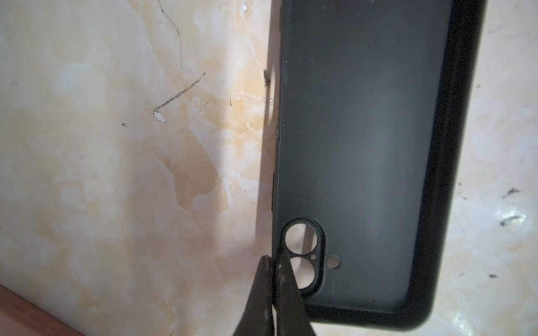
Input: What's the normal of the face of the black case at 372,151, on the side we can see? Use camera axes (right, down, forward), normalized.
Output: (-0.07, 0.24, -0.97)
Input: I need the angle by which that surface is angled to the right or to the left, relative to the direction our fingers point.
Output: Left by 4 deg
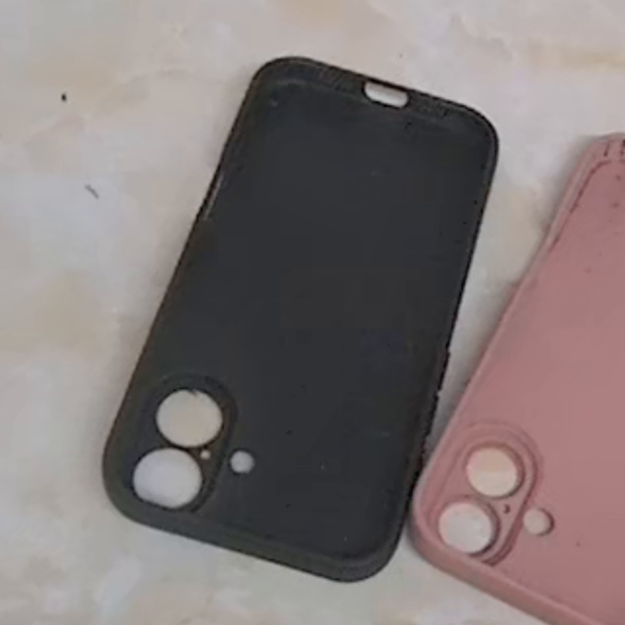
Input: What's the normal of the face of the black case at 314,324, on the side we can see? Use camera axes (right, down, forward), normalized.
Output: (0.03, -0.60, -0.80)
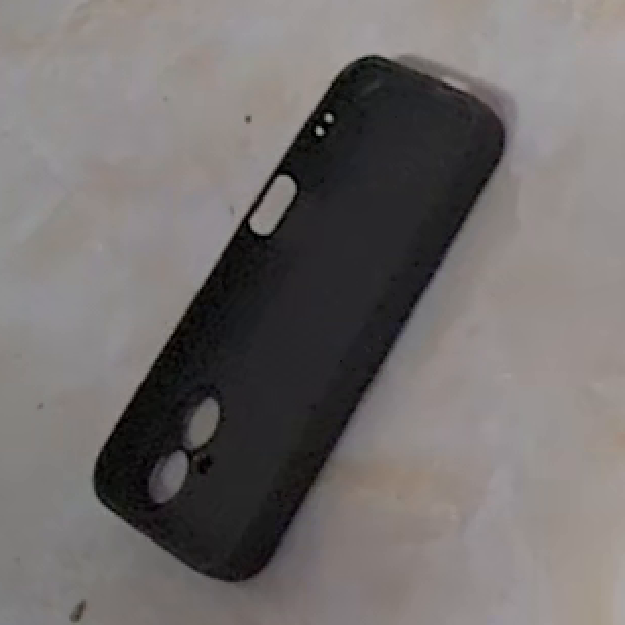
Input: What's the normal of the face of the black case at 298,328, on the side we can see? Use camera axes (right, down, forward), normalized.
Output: (-0.76, -0.44, -0.47)
